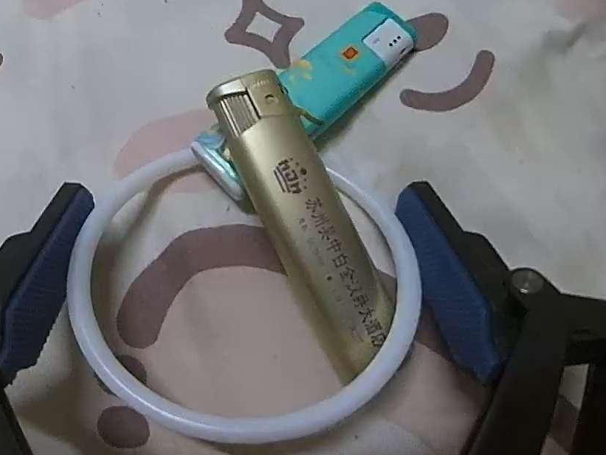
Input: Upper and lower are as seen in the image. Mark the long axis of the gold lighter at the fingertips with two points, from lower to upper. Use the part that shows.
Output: (380, 363) and (234, 77)
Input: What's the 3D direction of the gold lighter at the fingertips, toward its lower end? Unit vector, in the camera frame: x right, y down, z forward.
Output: x=0.45, y=0.89, z=0.02
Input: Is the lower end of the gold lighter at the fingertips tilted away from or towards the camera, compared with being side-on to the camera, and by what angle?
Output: 1 degree away.
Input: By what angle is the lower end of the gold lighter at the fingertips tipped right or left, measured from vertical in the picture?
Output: 27 degrees right.
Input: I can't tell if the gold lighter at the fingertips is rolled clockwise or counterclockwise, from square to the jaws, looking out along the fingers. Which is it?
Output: Counterclockwise.
